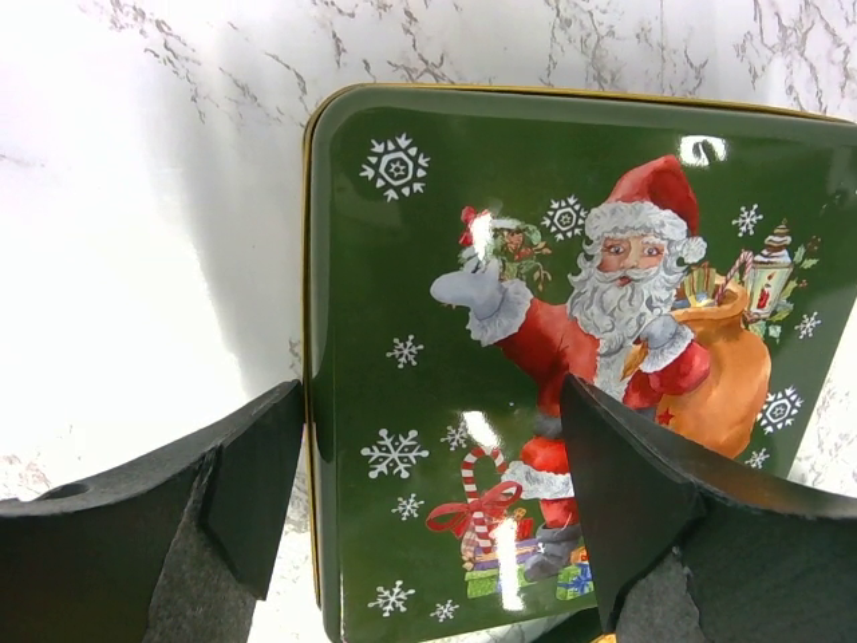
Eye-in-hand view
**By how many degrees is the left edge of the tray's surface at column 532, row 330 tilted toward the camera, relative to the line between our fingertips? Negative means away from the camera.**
13

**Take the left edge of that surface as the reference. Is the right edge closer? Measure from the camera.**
no

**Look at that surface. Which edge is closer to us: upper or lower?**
upper

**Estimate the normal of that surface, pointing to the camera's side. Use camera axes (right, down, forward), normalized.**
[0.21, 0.34, -0.92]

